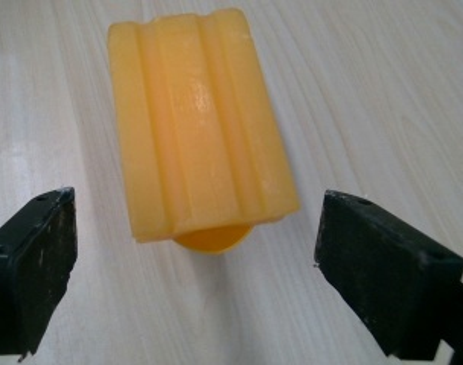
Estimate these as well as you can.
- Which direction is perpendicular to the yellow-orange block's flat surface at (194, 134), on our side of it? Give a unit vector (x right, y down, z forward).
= [0.18, -0.27, -0.95]
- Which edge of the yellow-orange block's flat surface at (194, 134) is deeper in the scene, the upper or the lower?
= Upper
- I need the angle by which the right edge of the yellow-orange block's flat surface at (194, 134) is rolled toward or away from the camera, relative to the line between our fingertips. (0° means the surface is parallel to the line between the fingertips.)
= 1° toward
